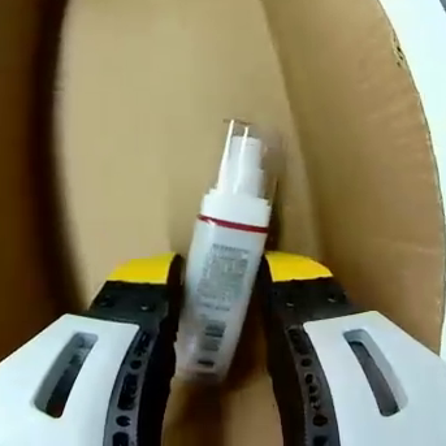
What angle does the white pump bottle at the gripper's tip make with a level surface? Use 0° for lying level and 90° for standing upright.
14°
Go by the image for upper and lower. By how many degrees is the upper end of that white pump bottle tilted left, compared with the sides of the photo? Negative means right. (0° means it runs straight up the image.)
-12
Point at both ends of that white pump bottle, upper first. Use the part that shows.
x=251, y=123 and x=198, y=379
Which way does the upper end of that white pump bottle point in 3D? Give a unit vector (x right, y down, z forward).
[0.20, -0.97, 0.12]
